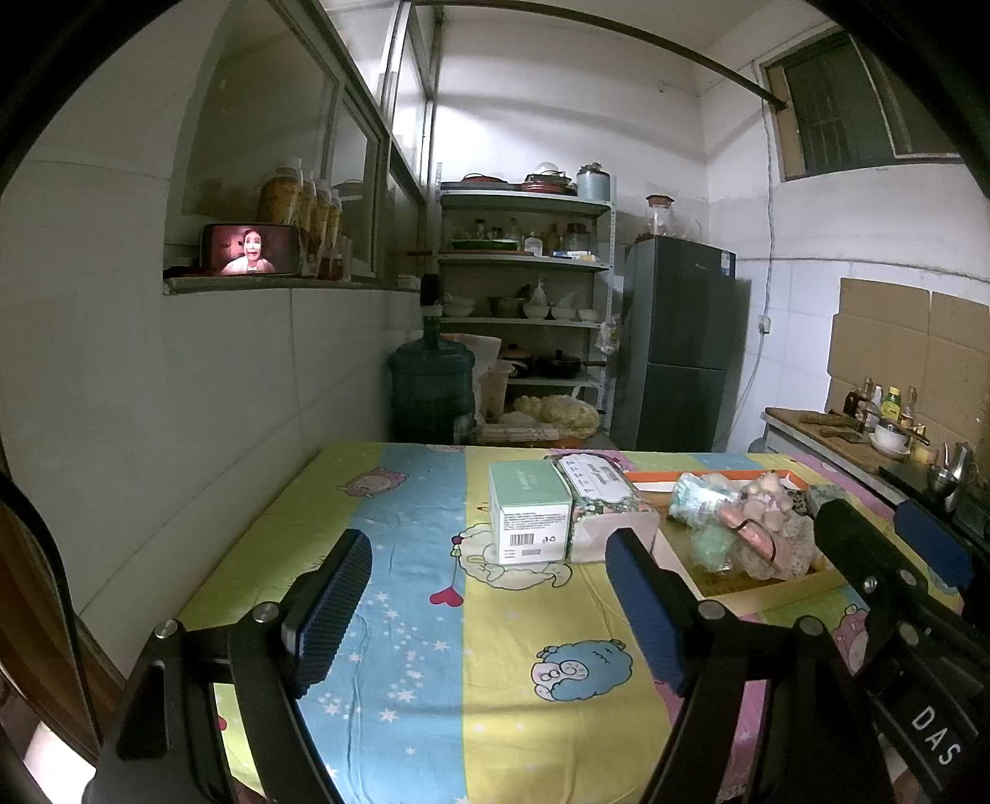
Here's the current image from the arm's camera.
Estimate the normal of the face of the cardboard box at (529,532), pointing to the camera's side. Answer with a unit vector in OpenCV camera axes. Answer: x=0.12, y=0.24, z=-0.96
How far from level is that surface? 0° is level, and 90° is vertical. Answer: 89 degrees.
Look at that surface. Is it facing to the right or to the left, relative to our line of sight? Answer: Right.
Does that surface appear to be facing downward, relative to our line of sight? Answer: Yes.
